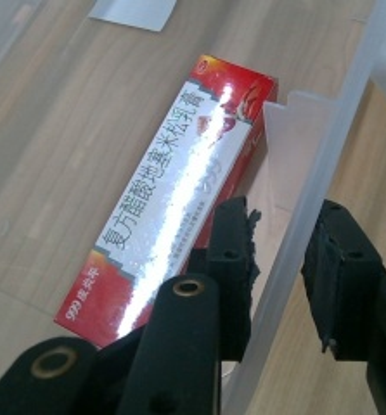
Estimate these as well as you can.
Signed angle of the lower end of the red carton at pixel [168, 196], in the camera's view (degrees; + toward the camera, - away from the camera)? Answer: 9
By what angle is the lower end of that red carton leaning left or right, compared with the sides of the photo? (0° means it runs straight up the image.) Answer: 29 degrees left
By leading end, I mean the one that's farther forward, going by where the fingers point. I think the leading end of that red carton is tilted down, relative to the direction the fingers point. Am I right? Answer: no
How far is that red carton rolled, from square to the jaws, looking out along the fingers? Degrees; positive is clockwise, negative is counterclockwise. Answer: 30
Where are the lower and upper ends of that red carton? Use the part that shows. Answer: [89, 340] and [244, 59]
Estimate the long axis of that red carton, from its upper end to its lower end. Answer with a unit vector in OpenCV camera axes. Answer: [-0.46, 0.88, -0.14]
